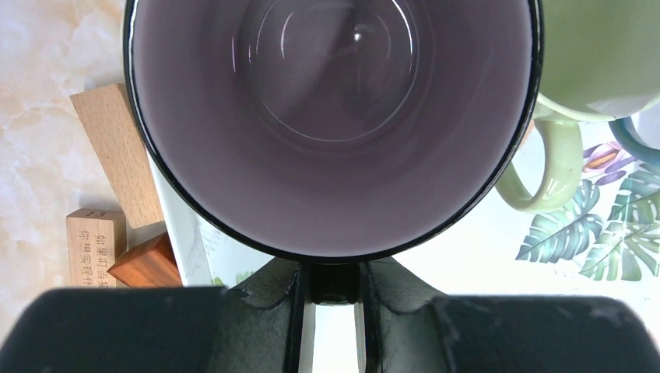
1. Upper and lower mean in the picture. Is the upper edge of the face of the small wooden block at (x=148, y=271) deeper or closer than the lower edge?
Closer
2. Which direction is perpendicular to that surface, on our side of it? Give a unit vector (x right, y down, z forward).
(0.25, 0.47, -0.85)
